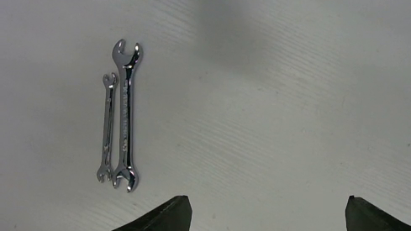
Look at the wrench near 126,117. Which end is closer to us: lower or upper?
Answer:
lower
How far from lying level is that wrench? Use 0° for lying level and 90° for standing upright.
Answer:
0°
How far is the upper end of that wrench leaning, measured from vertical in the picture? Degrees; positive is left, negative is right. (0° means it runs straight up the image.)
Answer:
0
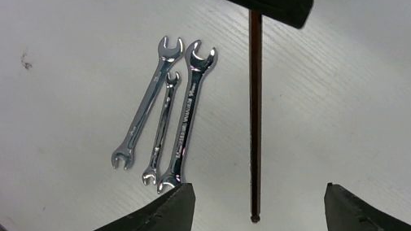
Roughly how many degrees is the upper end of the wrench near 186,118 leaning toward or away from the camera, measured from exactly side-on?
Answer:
4° away
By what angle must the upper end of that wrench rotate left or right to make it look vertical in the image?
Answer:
turn it 13° left
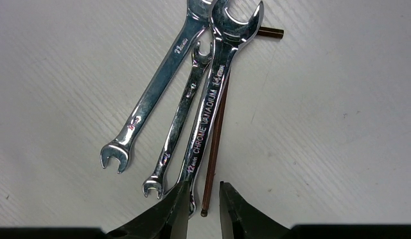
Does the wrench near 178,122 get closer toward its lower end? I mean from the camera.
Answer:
no
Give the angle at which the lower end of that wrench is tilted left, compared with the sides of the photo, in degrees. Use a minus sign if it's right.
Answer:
21
